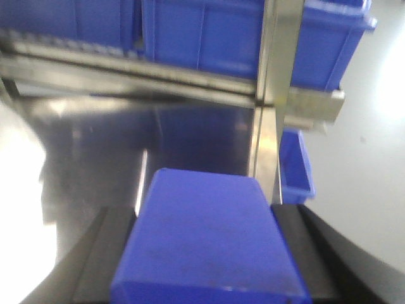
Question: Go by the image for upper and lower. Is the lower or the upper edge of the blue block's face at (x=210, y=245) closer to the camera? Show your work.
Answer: Normal (right, down, forward): (0.05, -0.94, -0.35)
Result: lower

